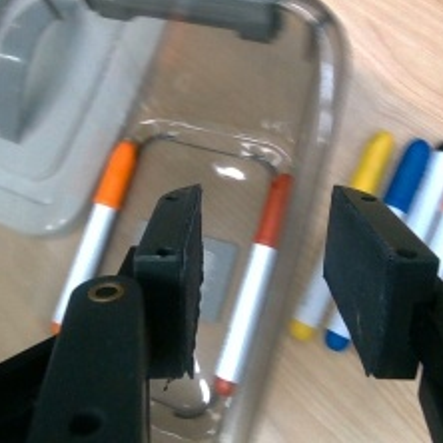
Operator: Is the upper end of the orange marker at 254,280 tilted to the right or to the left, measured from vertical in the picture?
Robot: Right.
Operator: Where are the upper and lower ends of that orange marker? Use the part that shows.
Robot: 286,174 and 219,394
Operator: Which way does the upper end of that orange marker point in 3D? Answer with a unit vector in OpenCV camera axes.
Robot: (0.30, -0.95, 0.08)
